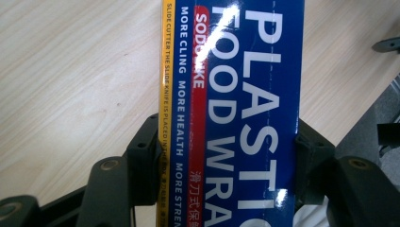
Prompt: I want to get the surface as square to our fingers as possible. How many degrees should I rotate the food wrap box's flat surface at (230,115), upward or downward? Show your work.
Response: Normal (right, down, forward): x=0.07, y=0.04, z=-1.00
Fingers: x=0.00, y=-0.30, z=0.95
Result: Turn it down by 15 degrees.

